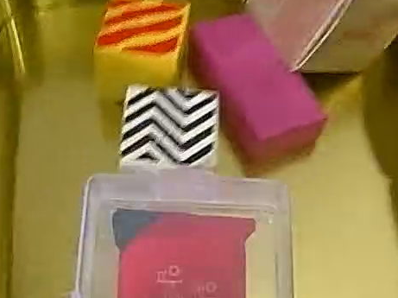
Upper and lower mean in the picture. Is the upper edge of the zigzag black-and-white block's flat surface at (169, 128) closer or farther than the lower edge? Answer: farther
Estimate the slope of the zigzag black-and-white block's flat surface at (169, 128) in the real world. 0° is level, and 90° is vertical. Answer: 5 deg
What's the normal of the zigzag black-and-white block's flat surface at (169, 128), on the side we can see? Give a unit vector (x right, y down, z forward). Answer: [0.06, -0.59, -0.81]
